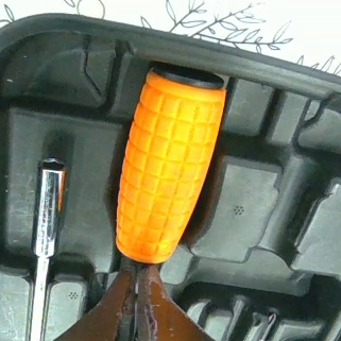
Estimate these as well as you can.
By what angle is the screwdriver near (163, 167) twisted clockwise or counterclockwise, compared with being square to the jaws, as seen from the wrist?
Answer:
12 degrees CW.
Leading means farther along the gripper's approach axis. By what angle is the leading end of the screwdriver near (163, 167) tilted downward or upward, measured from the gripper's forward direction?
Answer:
67 degrees up.
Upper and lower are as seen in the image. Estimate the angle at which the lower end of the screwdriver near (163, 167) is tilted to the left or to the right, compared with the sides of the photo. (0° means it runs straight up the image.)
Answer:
13 degrees left.
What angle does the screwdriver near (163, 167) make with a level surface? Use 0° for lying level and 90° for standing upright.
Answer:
6 degrees.
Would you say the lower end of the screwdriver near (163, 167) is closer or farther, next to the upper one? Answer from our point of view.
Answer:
Farther.
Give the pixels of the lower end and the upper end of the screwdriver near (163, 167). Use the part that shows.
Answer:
(141, 262) and (187, 67)
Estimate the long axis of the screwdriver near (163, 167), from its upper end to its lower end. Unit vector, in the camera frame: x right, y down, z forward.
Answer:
x=-0.22, y=0.92, z=0.33
